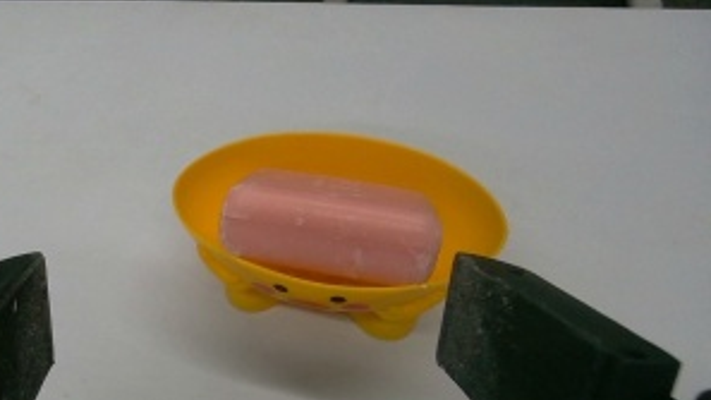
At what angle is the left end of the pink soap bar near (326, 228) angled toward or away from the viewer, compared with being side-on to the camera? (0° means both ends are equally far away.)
3° away from the viewer
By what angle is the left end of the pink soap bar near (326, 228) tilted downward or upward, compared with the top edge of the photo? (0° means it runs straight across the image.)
12° upward
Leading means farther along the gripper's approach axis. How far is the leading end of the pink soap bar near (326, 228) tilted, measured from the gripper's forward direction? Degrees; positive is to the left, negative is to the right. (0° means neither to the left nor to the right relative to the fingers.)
71
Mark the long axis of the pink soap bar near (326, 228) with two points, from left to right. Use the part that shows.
(223, 206) and (438, 251)
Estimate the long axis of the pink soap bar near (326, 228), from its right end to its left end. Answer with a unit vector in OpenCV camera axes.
x=-0.98, y=-0.21, z=0.01
